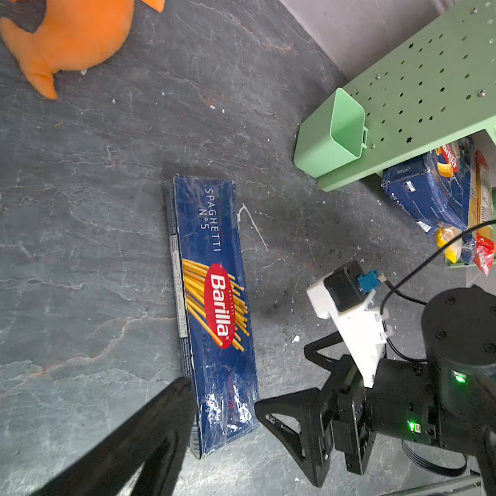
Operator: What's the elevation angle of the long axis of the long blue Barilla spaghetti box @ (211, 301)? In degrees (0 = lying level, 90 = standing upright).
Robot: 1 degree
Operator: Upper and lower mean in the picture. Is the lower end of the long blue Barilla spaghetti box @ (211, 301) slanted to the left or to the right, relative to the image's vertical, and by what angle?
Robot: to the right by 8 degrees
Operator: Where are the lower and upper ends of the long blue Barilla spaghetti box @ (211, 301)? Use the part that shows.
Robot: (231, 444) and (193, 174)
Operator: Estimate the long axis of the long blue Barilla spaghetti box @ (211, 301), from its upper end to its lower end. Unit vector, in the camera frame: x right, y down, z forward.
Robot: [0.16, 0.98, -0.10]
